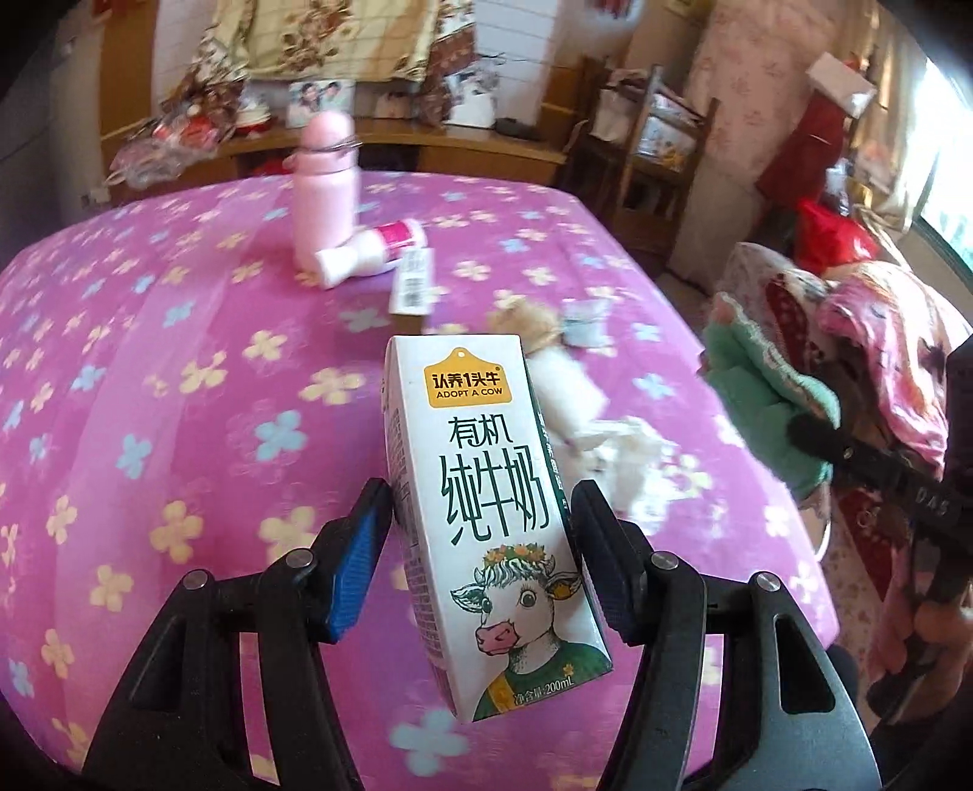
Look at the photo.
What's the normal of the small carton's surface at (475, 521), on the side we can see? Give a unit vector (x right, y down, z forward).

(0.25, -0.45, -0.85)

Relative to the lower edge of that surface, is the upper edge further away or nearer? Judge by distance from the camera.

further away

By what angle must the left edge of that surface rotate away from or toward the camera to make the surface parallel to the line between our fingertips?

turn it away from the camera by 13°

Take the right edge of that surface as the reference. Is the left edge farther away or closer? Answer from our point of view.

closer

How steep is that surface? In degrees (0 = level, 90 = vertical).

13°

